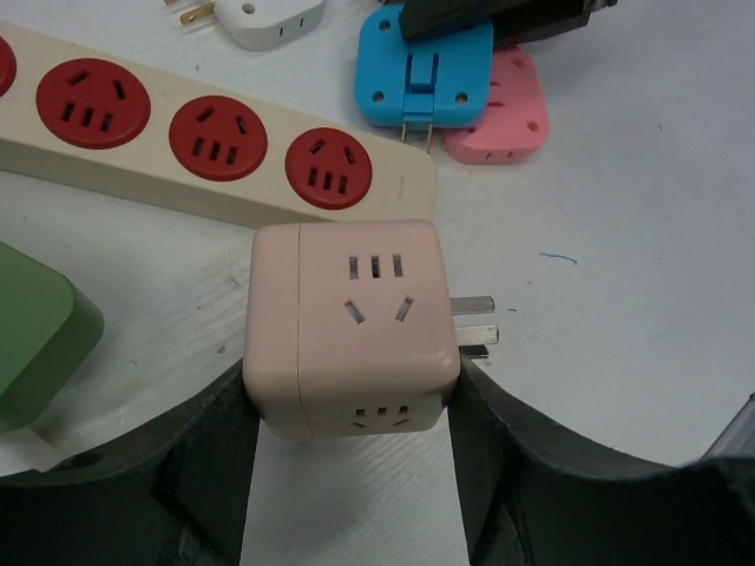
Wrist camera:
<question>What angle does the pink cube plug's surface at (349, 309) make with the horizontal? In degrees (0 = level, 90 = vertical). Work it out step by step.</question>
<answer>Normal (right, down, forward): [0.03, -0.50, -0.86]
Up: [0.28, -0.24, -0.93]
Result: 21 degrees</answer>
